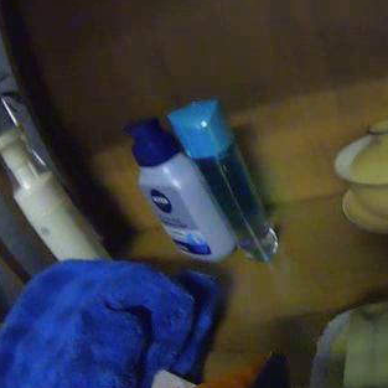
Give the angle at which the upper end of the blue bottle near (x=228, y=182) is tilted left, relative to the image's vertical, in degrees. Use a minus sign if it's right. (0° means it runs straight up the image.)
27

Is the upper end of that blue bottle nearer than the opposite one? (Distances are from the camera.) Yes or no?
Yes.

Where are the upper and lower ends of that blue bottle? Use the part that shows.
(x=191, y=103) and (x=270, y=259)

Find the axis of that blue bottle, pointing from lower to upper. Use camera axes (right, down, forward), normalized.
x=-0.41, y=-0.79, z=-0.46

